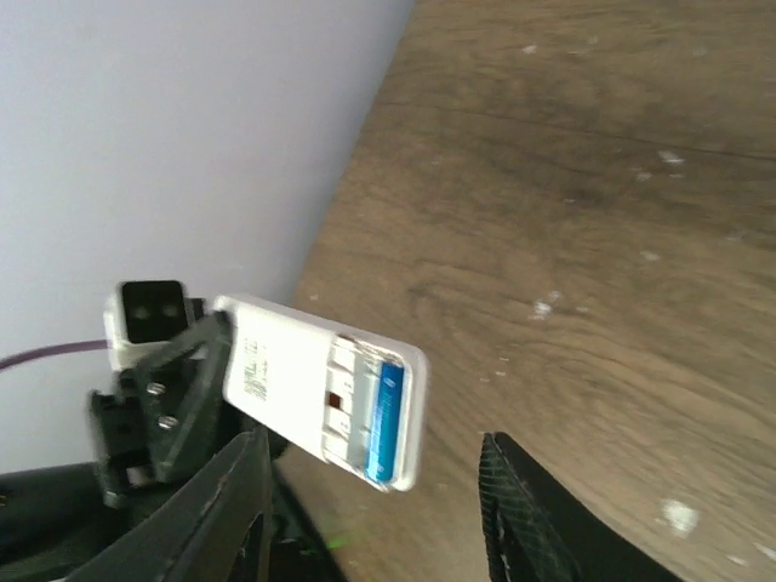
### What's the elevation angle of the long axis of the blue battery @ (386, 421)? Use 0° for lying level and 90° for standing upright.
9°

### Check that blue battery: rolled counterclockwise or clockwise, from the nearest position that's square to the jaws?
clockwise

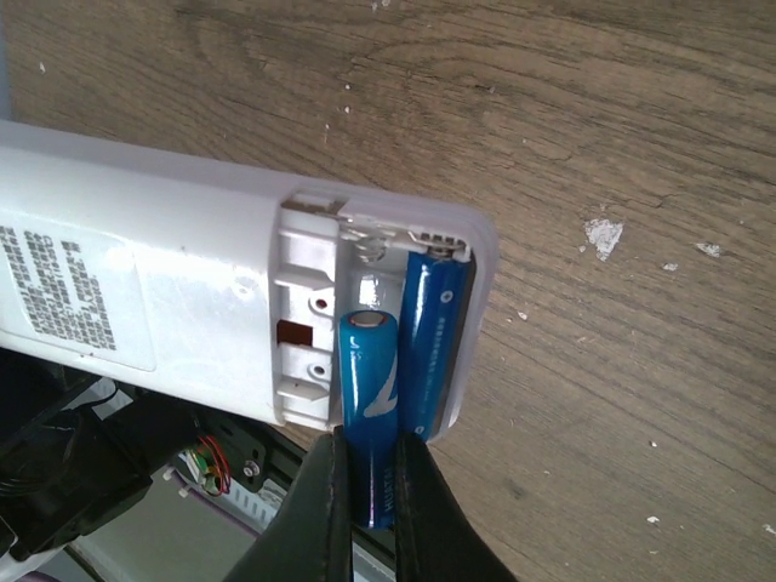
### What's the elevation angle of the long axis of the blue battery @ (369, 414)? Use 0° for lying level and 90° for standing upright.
1°

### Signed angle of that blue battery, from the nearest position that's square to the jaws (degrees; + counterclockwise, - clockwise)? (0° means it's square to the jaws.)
2

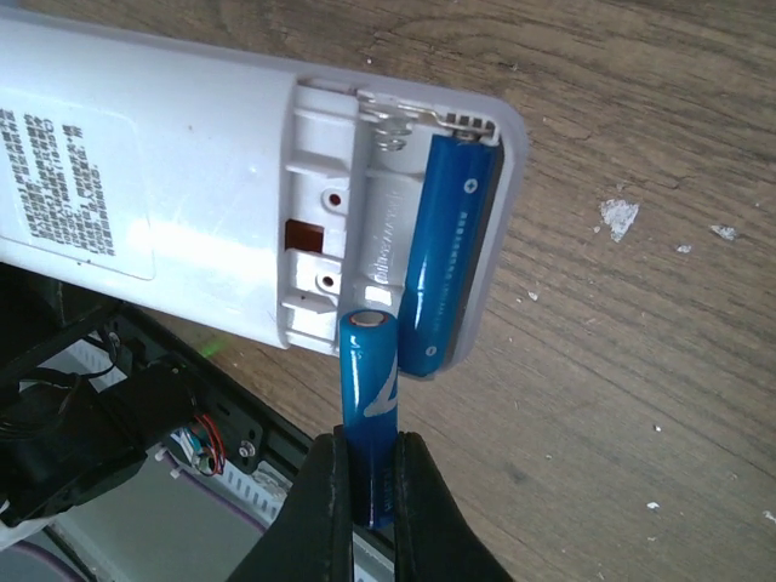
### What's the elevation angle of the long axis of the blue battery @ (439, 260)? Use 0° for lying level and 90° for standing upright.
2°

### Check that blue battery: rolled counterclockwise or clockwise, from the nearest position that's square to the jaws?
clockwise

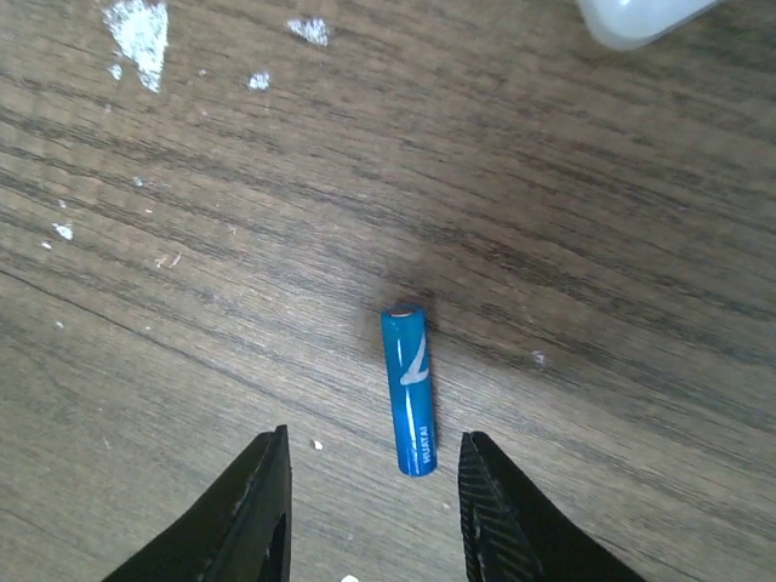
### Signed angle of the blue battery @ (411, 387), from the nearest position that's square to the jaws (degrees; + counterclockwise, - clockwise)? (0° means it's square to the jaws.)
6

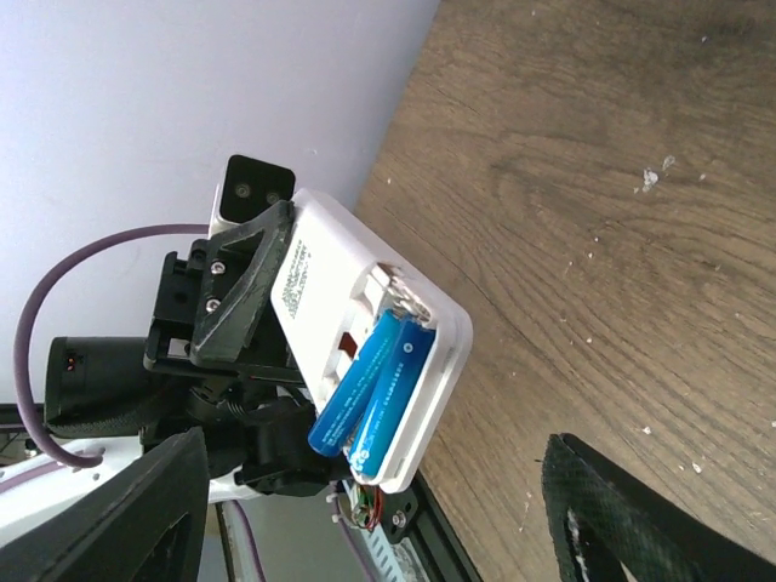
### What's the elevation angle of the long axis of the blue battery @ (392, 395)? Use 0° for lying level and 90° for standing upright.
3°

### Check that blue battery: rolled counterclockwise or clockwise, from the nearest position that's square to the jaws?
clockwise

